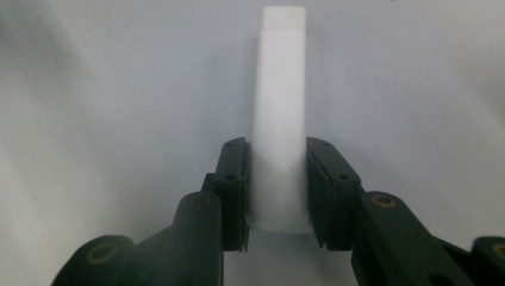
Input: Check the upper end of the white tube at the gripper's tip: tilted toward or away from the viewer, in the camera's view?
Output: Away from the viewer
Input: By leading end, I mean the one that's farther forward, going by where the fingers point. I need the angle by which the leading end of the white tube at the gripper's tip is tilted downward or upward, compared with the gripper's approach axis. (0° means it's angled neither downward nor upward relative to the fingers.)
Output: 59 degrees upward
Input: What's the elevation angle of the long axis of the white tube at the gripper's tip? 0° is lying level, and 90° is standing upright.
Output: 2 degrees
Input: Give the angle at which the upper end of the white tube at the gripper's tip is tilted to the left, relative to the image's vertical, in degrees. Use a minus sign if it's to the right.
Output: -3
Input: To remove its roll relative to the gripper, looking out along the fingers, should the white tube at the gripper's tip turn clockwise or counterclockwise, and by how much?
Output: Turn it 4 degrees counterclockwise
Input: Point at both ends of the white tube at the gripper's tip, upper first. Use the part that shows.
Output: (285,7) and (275,231)
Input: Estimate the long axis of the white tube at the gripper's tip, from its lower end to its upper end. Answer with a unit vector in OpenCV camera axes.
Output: x=0.07, y=-0.97, z=0.22
